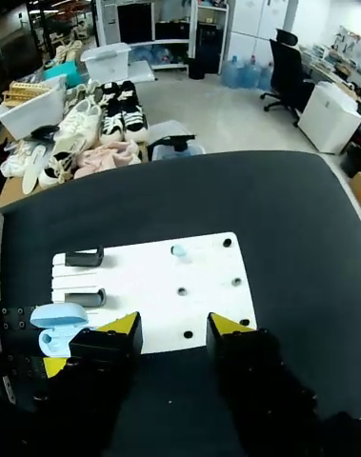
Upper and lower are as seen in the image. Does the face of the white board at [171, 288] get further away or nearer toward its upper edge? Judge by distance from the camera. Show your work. Normal (right, down, forward): [0.04, -0.45, -0.89]
Result: Further away
